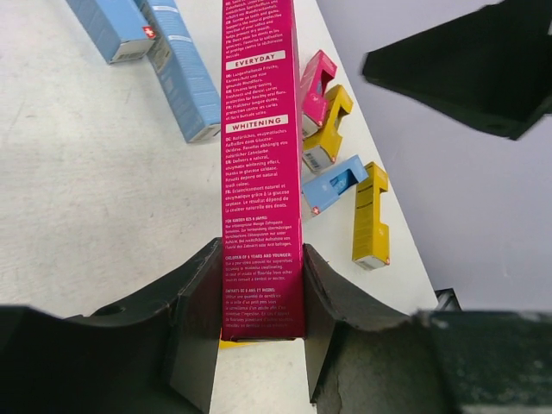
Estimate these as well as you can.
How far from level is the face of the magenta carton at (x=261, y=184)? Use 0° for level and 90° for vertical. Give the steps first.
Normal (right, down, forward): x=-0.21, y=-0.22, z=-0.95
Up: x=0.68, y=-0.31, z=-0.67
Result: 56 degrees
